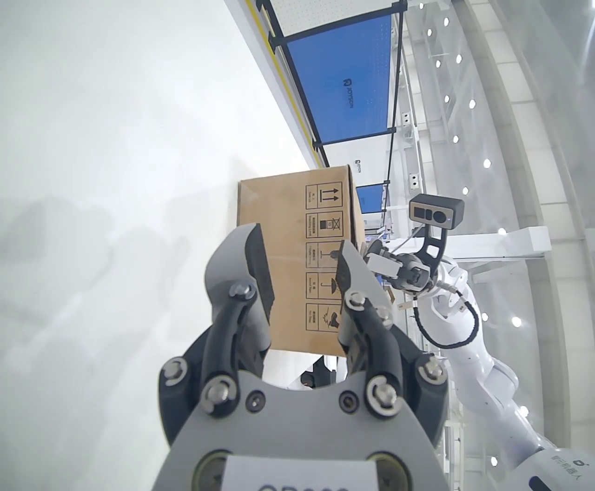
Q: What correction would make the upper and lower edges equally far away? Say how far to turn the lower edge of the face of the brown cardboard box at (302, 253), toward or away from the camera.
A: Turn it 4° away from the camera.
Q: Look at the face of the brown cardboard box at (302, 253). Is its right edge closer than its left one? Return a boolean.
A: True
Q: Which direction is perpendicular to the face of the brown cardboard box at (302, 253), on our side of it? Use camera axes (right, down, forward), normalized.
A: (-0.35, -0.11, -0.93)
